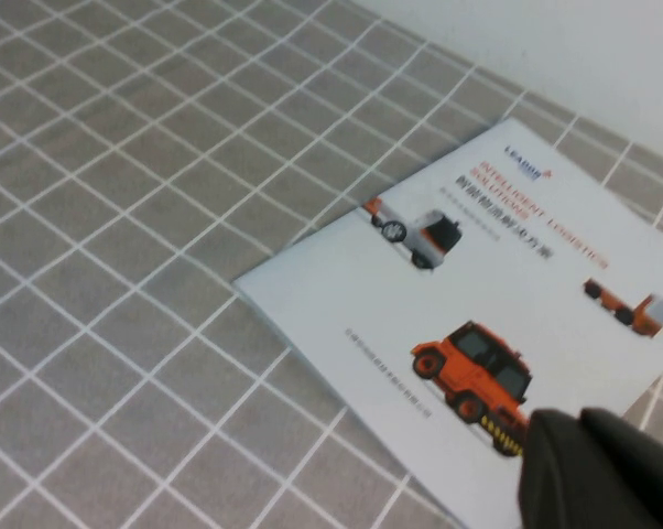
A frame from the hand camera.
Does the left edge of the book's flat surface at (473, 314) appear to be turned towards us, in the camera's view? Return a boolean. true
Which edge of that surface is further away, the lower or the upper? upper
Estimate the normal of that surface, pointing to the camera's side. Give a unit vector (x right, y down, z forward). x=0.19, y=-0.61, z=-0.77
